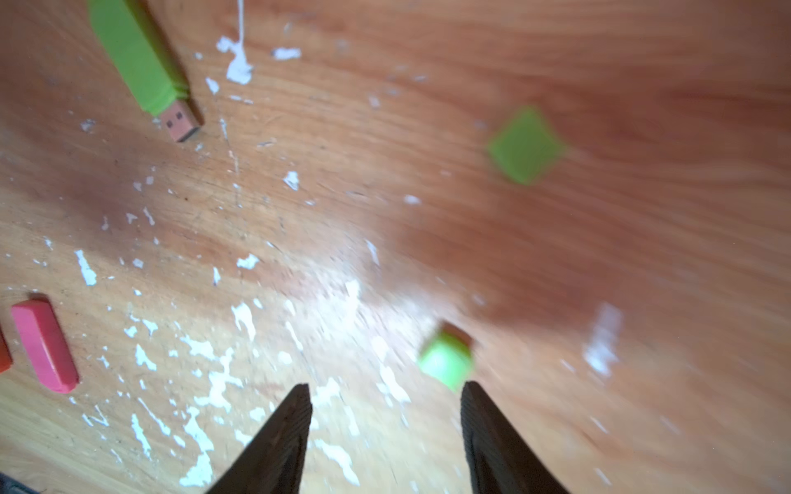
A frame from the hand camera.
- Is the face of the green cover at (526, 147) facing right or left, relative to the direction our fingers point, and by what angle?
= left by 13 degrees
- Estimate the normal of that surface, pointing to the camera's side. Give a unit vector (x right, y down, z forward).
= x=-0.19, y=0.30, z=-0.93
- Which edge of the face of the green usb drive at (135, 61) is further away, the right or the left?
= the left edge
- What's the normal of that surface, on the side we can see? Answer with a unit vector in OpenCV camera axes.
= x=-0.14, y=0.28, z=-0.95
